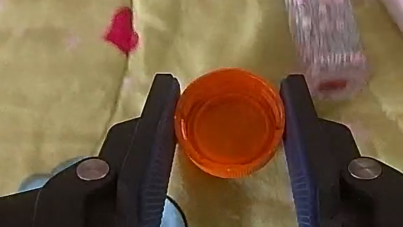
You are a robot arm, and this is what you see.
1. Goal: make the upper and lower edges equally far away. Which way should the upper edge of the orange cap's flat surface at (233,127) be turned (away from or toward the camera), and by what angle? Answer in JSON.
{"turn": "toward", "degrees": 2}
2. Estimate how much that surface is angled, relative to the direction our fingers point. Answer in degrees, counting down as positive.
-37
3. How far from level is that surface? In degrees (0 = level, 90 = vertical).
19 deg
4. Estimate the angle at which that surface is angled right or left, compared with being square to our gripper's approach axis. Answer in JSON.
{"direction": "right", "degrees": 2}
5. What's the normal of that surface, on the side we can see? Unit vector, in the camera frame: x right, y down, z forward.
[-0.02, -0.06, -1.00]
